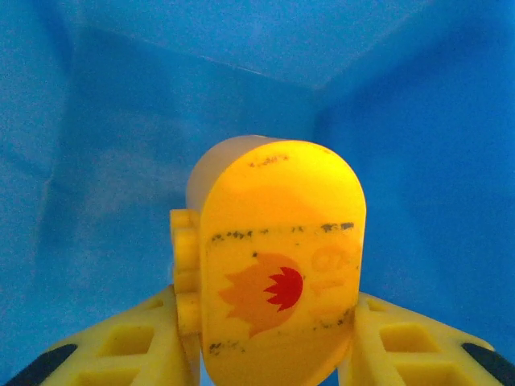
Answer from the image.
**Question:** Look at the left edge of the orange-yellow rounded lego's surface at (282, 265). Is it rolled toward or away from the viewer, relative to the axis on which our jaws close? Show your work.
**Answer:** Normal (right, down, forward): (0.27, 0.16, -0.95)
Line between the fingertips: (1.00, 0.00, -0.03)
Result: toward

